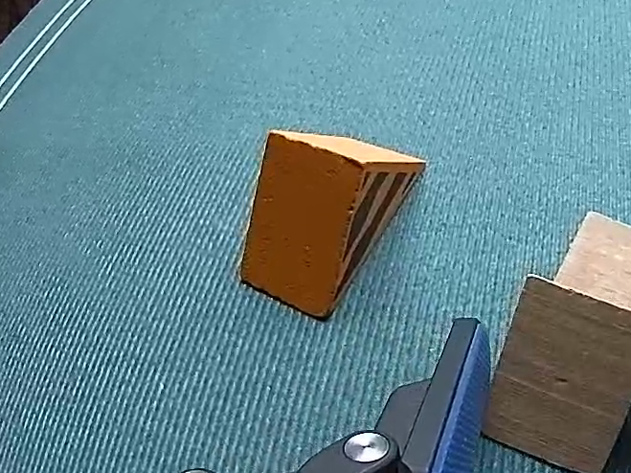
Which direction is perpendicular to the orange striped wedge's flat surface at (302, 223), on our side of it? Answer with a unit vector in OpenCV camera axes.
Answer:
[-0.49, 0.10, -0.87]
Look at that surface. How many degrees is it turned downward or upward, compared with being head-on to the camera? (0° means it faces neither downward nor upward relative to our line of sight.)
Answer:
5 degrees downward
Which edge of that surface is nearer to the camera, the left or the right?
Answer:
The right edge
